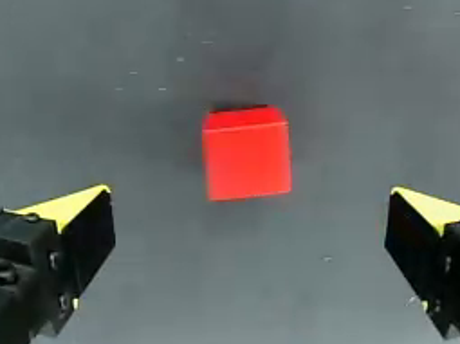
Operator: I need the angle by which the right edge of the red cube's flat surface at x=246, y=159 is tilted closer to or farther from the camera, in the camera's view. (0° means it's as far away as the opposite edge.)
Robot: farther by 5°
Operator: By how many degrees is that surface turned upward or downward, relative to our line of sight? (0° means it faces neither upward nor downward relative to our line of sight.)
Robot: down by 18°
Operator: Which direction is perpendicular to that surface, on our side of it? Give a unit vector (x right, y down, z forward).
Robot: x=0.04, y=0.34, z=-0.94
